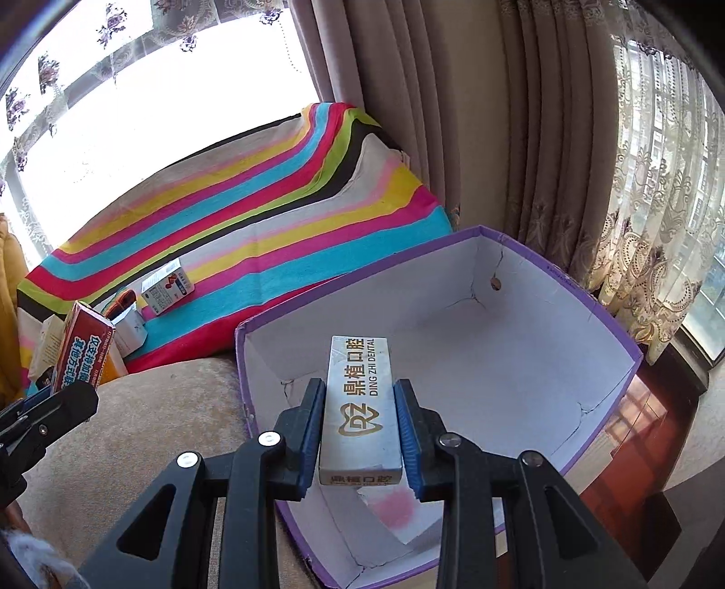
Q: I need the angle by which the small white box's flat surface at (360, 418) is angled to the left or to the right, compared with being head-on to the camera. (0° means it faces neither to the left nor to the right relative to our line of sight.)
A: to the right by 5°
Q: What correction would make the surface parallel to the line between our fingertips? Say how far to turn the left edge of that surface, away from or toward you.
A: turn it away from me by 4°
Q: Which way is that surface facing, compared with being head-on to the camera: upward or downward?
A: upward
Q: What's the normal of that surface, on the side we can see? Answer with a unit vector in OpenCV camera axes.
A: [0.08, -0.82, -0.57]
